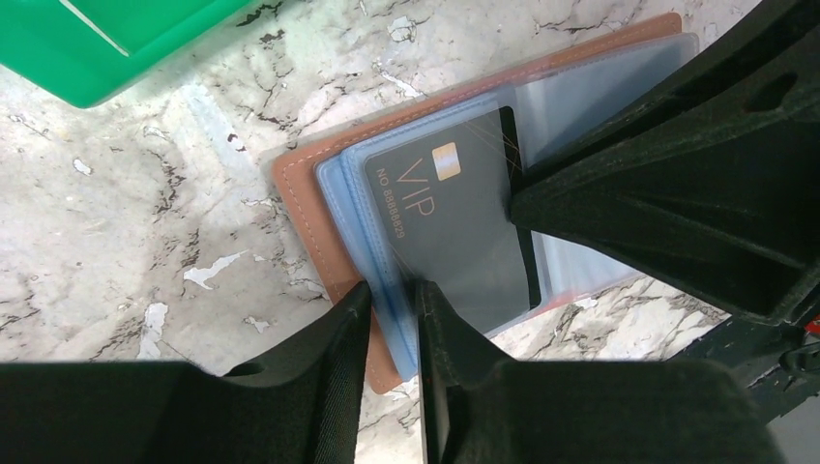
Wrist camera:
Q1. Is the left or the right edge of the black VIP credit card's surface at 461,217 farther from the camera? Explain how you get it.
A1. Normal (right, down, forward): (0.33, 0.30, -0.90)
Result: Right

